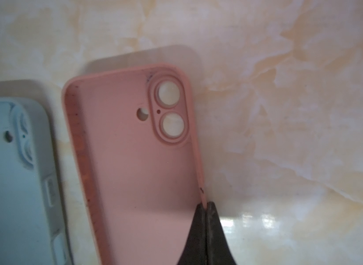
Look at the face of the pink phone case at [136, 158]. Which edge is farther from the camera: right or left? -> left
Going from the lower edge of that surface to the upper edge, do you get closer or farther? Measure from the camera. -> closer
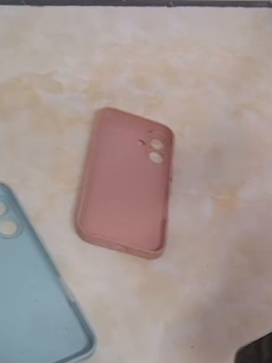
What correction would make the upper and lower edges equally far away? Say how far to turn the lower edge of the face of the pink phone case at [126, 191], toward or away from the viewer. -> turn it 45 deg away from the viewer
